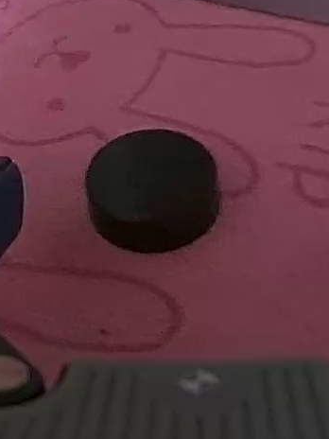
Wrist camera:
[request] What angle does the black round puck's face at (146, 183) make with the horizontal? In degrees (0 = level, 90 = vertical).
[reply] 1°.
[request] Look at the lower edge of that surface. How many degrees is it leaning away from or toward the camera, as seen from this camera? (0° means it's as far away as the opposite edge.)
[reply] 42° toward the camera.
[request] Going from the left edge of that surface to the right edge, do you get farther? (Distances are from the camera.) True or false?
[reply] False.
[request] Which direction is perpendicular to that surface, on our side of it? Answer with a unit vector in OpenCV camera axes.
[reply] (-0.11, -0.62, -0.77)
